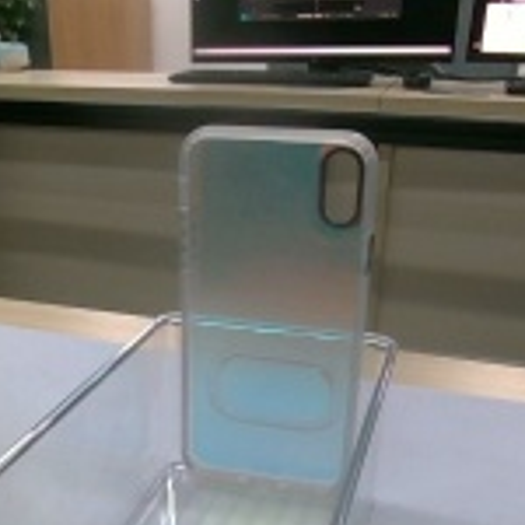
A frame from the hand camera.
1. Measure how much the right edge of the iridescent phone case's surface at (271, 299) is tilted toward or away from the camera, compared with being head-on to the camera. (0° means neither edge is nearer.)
11 deg toward
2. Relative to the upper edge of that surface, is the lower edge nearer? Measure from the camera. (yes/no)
No
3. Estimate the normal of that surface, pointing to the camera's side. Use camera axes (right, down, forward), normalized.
[-0.19, 0.25, -0.95]
